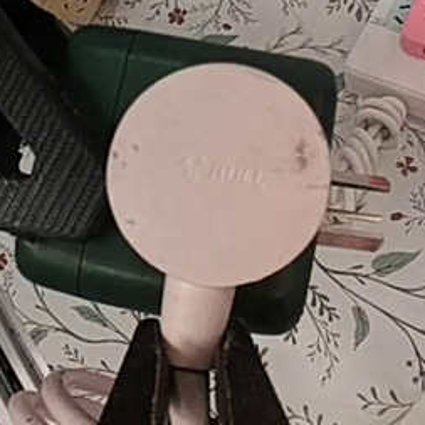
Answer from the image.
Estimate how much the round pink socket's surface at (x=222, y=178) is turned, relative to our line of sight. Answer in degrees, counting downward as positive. -7
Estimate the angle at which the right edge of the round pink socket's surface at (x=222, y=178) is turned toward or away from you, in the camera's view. 2 degrees away from me
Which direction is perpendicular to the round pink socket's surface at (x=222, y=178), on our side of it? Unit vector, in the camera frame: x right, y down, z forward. (0.03, -0.06, -1.00)
